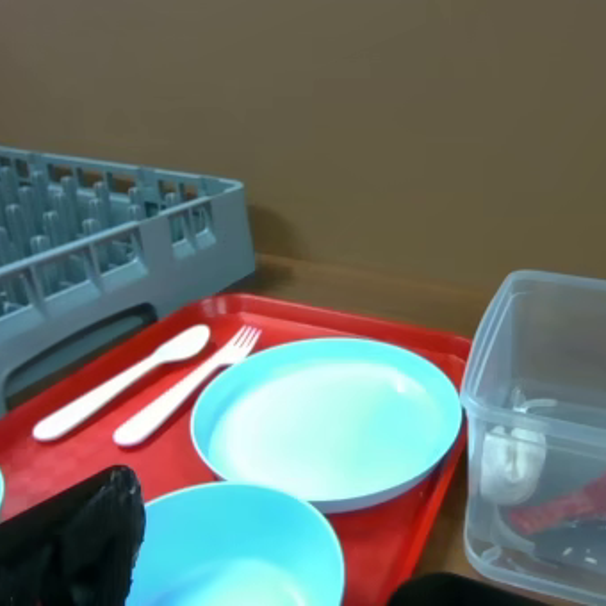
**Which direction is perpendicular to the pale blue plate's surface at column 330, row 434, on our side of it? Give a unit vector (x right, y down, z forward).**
[-0.05, -0.89, -0.46]

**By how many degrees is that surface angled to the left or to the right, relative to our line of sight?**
4° to the left

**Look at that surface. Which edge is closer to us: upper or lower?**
the lower edge

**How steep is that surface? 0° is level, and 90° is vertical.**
2°

